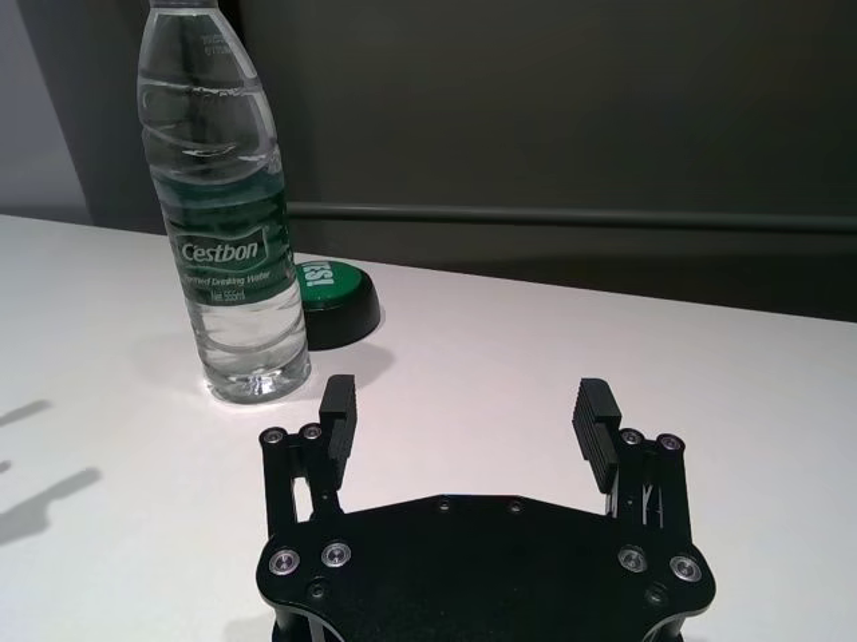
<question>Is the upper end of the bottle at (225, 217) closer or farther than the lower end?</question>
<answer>closer</answer>
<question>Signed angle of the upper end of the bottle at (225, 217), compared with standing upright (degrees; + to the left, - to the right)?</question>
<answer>0</answer>
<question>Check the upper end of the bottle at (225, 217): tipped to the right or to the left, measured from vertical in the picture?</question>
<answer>to the left</answer>
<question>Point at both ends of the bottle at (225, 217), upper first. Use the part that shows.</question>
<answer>(184, 0) and (261, 400)</answer>
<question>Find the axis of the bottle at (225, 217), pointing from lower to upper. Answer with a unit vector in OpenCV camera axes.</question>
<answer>x=0.00, y=-0.88, z=-0.48</answer>
